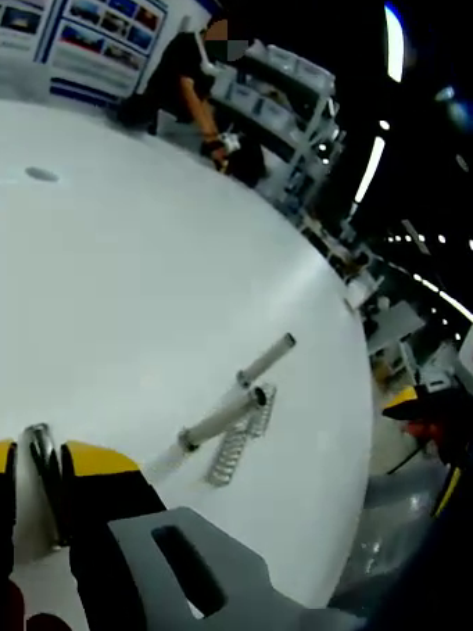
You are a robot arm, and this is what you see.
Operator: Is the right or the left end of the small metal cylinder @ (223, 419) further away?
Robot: left
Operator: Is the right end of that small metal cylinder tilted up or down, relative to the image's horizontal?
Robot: up
